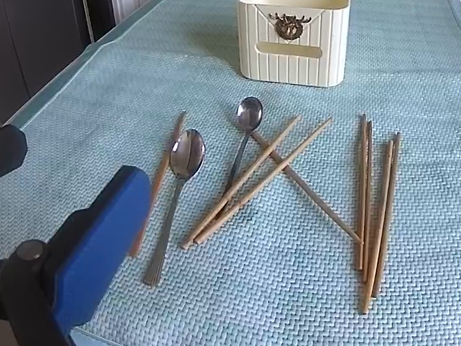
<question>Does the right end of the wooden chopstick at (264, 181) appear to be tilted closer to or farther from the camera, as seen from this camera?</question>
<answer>farther</answer>
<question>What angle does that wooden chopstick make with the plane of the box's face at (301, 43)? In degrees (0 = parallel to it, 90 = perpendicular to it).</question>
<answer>63 degrees</answer>
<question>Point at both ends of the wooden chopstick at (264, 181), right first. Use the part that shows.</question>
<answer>(331, 118) and (196, 242)</answer>
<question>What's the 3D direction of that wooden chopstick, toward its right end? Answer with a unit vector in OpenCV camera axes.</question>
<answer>[0.69, -0.58, 0.43]</answer>
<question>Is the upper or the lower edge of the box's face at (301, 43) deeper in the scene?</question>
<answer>the lower edge</answer>
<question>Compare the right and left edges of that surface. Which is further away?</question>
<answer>the left edge</answer>
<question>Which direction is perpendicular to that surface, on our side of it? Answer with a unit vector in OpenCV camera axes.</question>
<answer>[-0.29, 0.71, -0.64]</answer>
